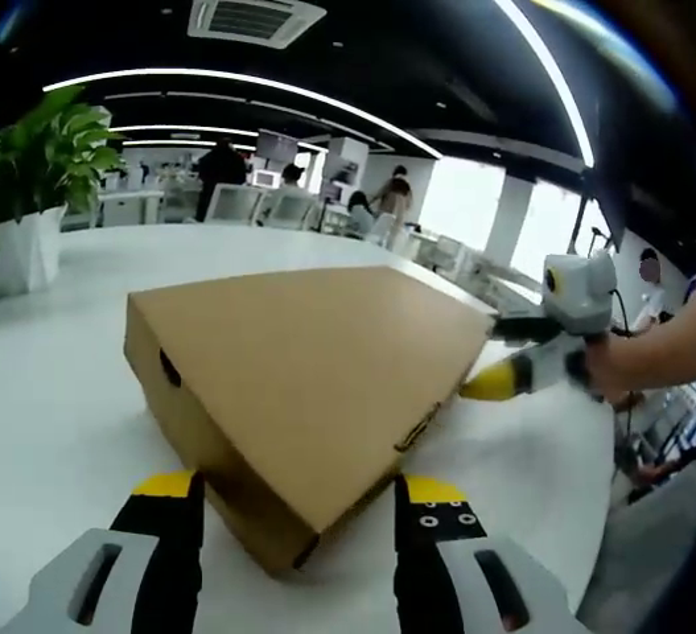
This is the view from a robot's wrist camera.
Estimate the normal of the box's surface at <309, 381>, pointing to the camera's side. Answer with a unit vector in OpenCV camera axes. (0.29, -0.85, -0.43)
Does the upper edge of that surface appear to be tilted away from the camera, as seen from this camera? yes
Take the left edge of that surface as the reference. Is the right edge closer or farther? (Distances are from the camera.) farther
